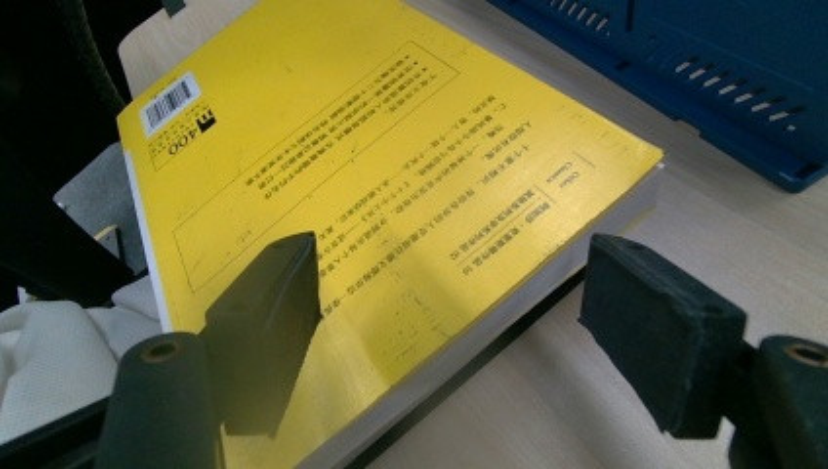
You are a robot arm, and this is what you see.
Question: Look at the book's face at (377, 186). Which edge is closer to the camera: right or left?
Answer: Right.

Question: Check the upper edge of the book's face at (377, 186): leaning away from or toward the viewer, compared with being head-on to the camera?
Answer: Away.

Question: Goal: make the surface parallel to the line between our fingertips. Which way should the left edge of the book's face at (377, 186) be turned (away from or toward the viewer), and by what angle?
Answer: Turn it 20 deg toward the viewer.

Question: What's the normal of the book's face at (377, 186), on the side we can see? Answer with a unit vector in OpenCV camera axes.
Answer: [-0.33, -0.44, -0.84]

